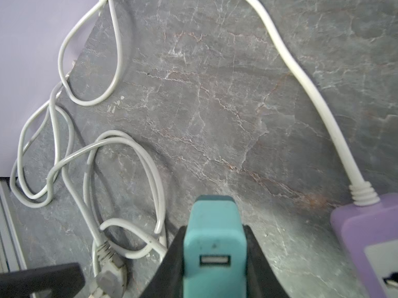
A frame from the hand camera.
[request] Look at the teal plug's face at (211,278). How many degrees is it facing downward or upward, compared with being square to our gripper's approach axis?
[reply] 23 degrees upward
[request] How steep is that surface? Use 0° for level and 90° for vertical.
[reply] 30 degrees
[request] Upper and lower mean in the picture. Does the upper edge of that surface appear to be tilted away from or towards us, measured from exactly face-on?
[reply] towards us
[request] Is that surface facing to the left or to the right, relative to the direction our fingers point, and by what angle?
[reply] 1 degree to the right
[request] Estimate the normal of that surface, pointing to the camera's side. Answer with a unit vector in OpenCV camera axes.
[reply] x=-0.06, y=0.13, z=-0.99
